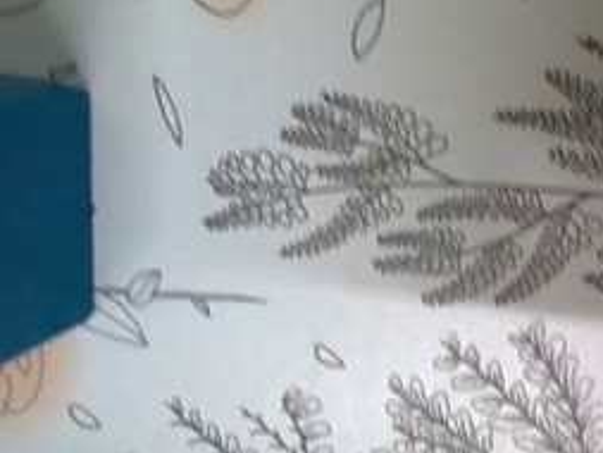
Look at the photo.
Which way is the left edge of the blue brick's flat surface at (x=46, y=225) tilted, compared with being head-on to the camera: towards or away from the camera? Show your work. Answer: Normal (right, down, forward): x=0.84, y=0.20, z=-0.50
Result: Towards the camera.
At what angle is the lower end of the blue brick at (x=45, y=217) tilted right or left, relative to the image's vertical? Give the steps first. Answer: Ends: lower (x=49, y=358); upper (x=41, y=78)
Result: Right by 2°.
